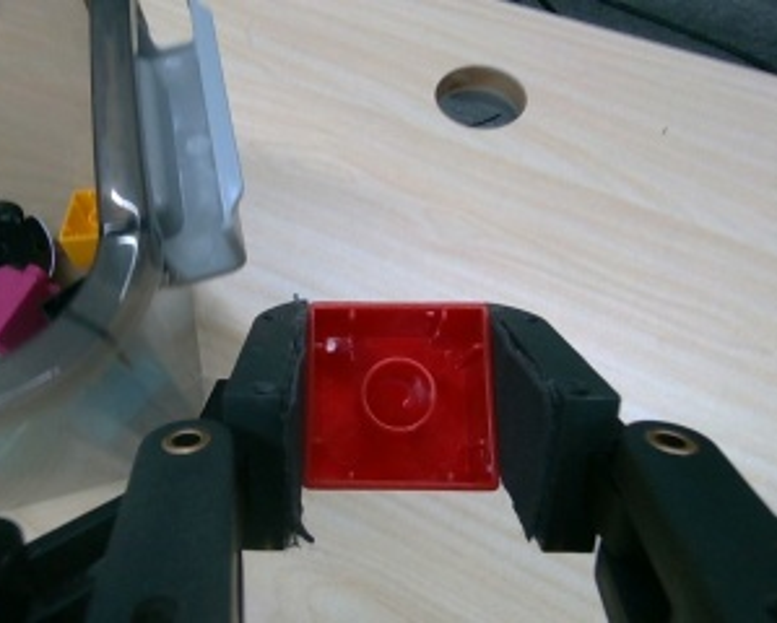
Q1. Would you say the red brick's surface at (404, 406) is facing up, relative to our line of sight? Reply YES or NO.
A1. YES

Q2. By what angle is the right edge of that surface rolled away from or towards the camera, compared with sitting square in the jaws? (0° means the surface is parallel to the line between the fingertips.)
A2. towards by 5 deg

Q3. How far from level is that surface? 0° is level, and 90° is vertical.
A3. 6 deg

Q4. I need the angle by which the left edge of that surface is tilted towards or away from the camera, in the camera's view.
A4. 0 deg

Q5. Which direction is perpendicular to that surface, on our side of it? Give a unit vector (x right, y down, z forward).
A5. x=-0.02, y=-0.37, z=-0.93

